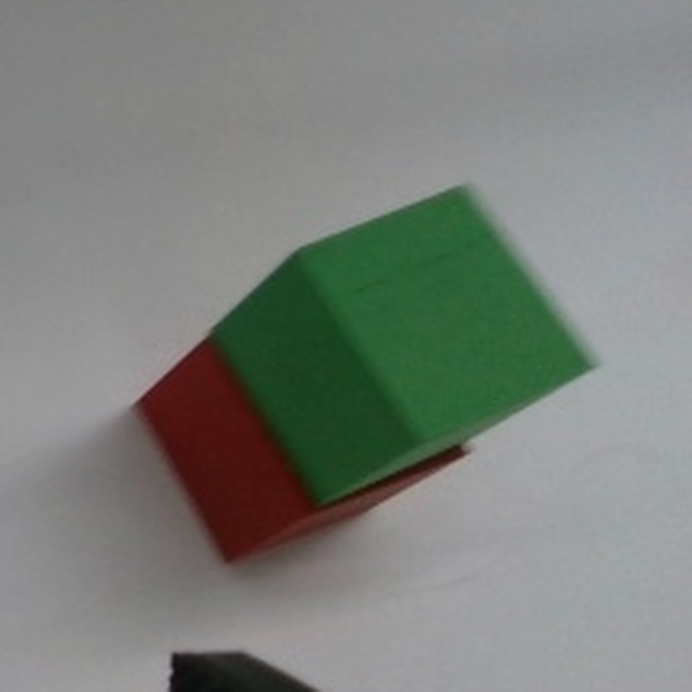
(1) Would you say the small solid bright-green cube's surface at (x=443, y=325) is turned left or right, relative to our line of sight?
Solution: right
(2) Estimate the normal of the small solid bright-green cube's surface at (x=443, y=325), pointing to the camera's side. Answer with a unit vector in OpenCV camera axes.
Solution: (0.42, -0.32, -0.85)
